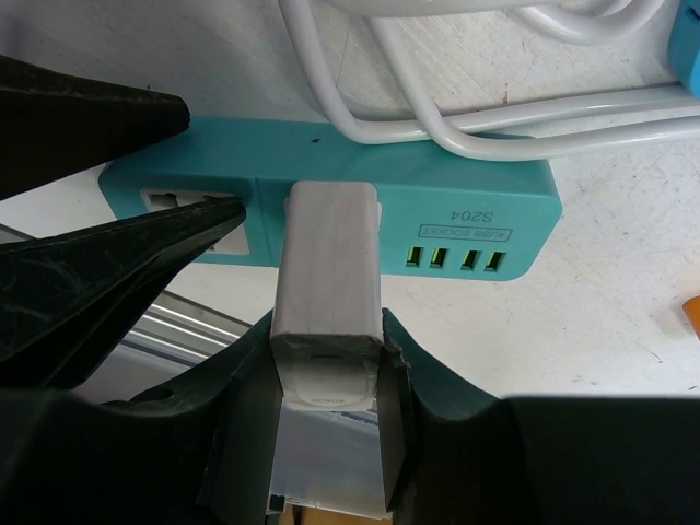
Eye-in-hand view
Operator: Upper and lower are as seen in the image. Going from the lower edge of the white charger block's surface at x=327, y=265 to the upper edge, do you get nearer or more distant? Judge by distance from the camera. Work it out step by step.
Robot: Normal (right, down, forward): (-0.02, -0.57, -0.82)
Result: more distant
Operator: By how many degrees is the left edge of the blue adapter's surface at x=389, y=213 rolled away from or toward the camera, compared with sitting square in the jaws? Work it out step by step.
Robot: Normal (right, down, forward): (-0.05, 0.75, -0.66)
Line between the fingertips: (1.00, 0.01, 0.00)
Result: 2 deg away from the camera
